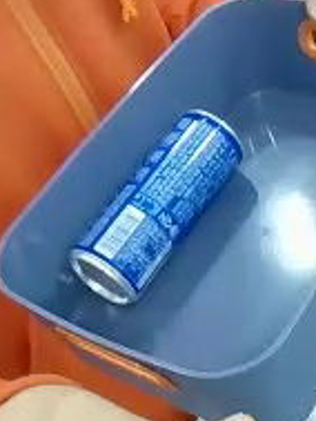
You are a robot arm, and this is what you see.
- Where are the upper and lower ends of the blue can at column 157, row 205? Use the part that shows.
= column 221, row 120 and column 95, row 291
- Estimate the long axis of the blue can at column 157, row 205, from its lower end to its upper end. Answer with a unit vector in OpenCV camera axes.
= (0.54, -0.74, 0.39)
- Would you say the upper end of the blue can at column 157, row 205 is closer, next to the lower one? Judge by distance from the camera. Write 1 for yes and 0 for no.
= 0
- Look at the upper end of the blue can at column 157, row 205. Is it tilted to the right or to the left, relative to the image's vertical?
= Right
